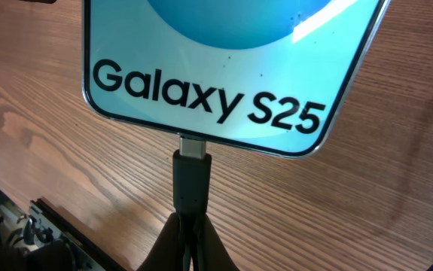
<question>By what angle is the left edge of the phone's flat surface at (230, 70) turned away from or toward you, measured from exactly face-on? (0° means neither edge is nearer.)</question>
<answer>0°</answer>
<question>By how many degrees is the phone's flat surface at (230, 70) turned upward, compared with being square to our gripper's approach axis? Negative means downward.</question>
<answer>4</answer>
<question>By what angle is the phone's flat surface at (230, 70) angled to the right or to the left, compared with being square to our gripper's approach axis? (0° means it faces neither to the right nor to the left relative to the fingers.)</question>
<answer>Left by 8°</answer>
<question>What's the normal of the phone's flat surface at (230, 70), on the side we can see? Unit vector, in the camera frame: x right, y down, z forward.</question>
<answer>(-0.05, 0.35, -0.94)</answer>
